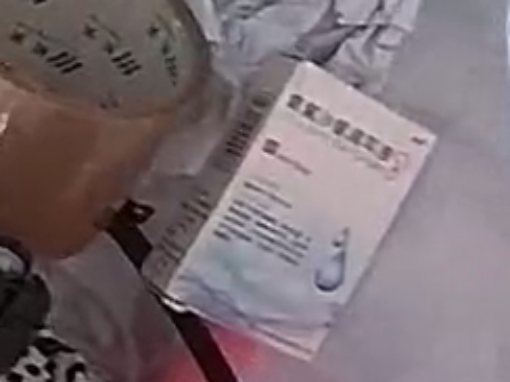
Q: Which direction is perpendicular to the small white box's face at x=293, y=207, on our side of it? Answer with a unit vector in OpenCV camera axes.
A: (0.32, 0.20, -0.93)
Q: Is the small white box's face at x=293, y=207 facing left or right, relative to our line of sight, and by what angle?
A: right by 21°
